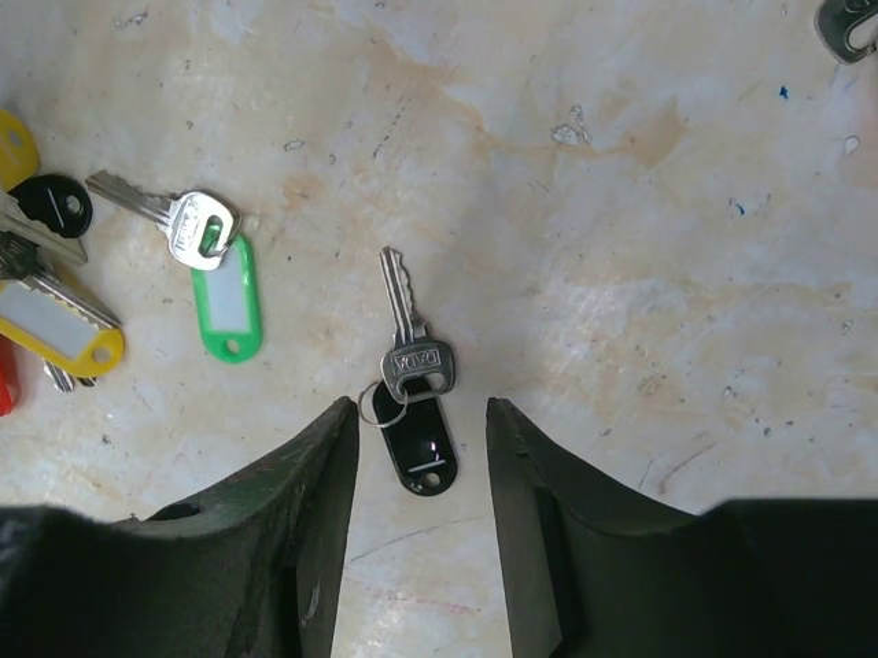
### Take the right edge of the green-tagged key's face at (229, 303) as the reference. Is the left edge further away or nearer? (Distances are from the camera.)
further away

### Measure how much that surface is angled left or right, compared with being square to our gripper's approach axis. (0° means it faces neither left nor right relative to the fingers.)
7° left

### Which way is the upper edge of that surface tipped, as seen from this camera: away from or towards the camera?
towards

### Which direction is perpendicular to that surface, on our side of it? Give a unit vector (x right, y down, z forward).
x=-0.09, y=0.27, z=-0.96

